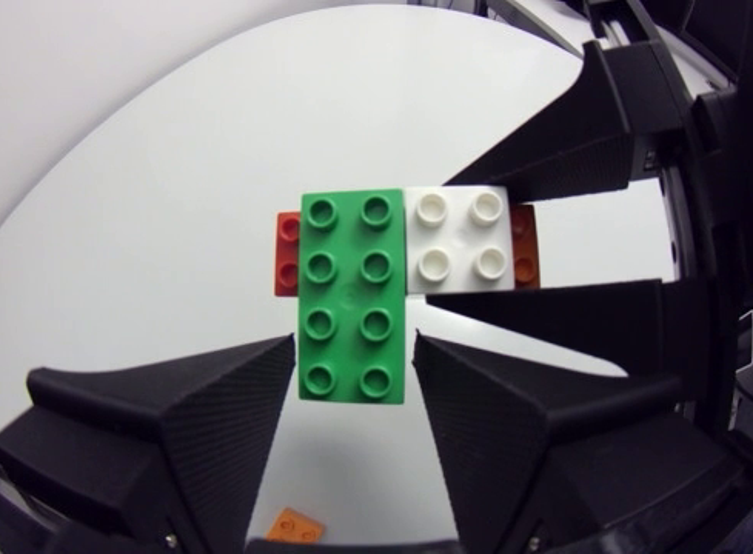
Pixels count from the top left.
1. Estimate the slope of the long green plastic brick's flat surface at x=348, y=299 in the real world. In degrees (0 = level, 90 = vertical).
23 degrees
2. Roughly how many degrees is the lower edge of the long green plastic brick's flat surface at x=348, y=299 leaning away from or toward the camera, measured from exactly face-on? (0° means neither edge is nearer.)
Toward the camera by 1 degree
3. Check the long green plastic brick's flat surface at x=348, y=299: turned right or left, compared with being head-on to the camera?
Left
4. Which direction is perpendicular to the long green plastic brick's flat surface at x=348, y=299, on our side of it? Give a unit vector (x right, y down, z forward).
[-0.08, -0.08, -0.99]
